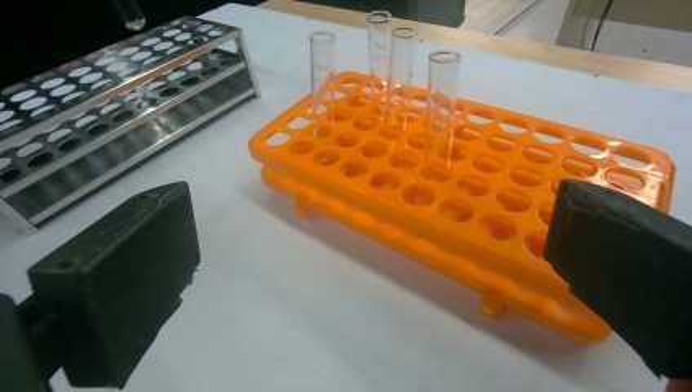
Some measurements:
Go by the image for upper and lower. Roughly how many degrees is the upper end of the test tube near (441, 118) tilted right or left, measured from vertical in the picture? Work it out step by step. Ends: upper (445, 51); lower (436, 180)
Result: right by 4 deg
